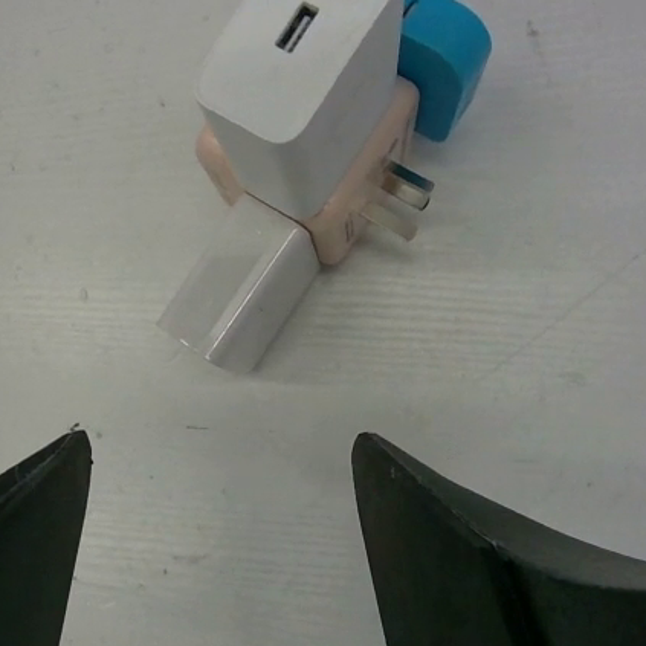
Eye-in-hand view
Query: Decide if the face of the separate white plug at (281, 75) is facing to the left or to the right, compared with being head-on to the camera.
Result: Left.
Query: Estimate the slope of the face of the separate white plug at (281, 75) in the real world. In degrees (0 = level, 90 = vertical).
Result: 3 degrees.
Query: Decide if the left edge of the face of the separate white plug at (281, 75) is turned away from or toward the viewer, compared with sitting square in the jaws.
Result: Away.
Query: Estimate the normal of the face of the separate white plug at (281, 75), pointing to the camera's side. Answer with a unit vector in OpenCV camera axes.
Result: x=-0.09, y=-0.05, z=-0.99
